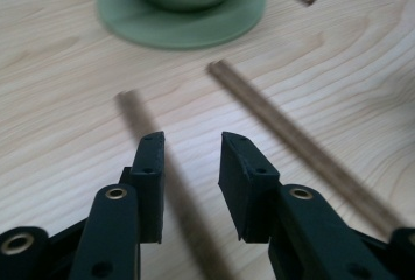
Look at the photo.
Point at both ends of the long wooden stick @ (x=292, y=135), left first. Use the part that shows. (x=212, y=61) and (x=396, y=231)
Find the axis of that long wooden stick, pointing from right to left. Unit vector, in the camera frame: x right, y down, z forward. (-0.59, -0.71, 0.38)
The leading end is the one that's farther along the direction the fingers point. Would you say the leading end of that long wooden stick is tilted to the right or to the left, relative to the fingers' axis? Left
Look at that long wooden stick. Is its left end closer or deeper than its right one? Deeper
